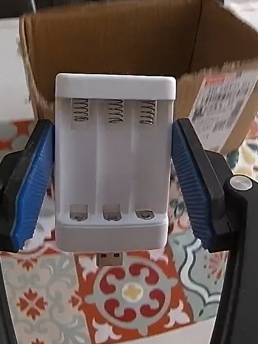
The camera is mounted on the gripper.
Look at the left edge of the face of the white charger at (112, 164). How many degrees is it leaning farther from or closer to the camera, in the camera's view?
2 degrees closer
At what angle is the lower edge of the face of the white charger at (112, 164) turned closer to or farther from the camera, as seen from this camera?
2 degrees farther
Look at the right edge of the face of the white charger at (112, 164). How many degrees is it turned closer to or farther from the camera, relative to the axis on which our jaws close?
1 degree farther
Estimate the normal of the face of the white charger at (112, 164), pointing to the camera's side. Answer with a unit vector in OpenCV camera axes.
[0.09, 0.07, -0.99]
